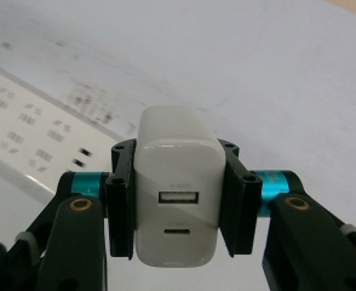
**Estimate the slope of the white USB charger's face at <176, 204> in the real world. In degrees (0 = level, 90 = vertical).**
28 deg

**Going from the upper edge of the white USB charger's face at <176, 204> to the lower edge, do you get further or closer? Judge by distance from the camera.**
further

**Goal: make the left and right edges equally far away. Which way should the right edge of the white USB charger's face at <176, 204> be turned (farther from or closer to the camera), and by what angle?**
turn it closer to the camera by 8 deg

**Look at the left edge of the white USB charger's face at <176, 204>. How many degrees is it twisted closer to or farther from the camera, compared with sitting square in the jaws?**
closer by 1 deg

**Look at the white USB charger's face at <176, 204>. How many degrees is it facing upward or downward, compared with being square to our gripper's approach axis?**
0 deg

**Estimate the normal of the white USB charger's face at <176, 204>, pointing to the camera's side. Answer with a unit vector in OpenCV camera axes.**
x=0.14, y=0.31, z=-0.94

